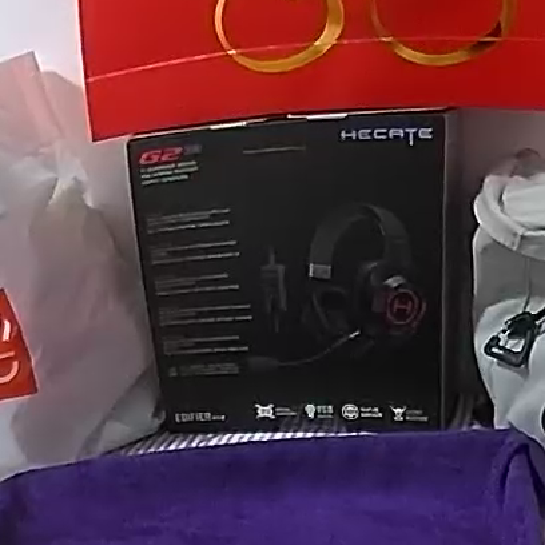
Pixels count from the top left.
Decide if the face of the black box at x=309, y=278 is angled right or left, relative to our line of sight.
left
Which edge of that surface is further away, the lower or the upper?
lower
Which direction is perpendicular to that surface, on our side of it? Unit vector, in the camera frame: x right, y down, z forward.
[-0.29, 0.27, -0.92]
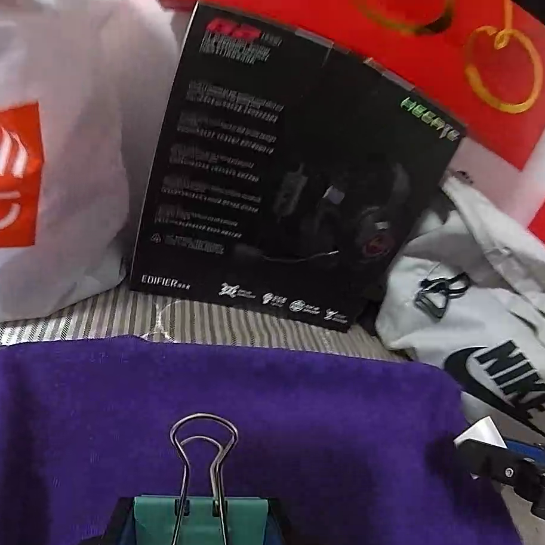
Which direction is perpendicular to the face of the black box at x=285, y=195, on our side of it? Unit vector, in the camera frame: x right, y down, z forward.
[0.19, 0.54, -0.82]
